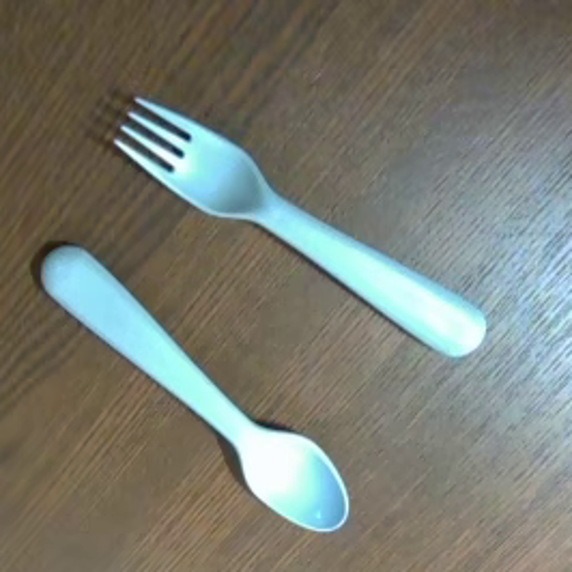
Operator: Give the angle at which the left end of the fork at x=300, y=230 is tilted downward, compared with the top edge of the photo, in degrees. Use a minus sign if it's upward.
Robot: -32
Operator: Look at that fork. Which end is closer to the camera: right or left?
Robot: Left.
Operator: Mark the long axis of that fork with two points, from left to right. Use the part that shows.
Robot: x=124, y=119 and x=479, y=343
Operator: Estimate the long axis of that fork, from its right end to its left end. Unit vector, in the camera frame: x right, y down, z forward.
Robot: (-0.82, -0.51, -0.24)
